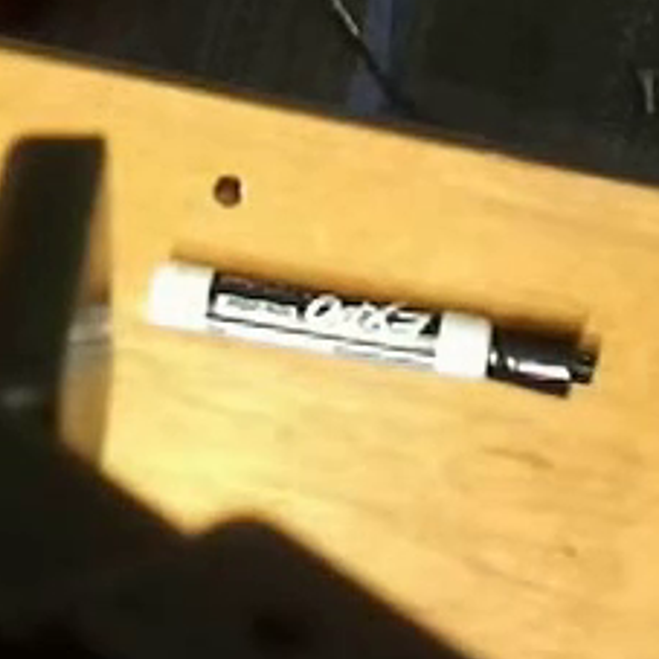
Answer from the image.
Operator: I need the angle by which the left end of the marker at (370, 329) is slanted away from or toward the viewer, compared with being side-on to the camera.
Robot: 6 deg away
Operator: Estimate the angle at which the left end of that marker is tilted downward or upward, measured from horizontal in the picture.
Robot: 10 deg up
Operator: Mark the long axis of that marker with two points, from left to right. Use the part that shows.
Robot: (149, 290) and (595, 369)
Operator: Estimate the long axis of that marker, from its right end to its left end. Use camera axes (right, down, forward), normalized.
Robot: (-0.98, -0.17, 0.12)
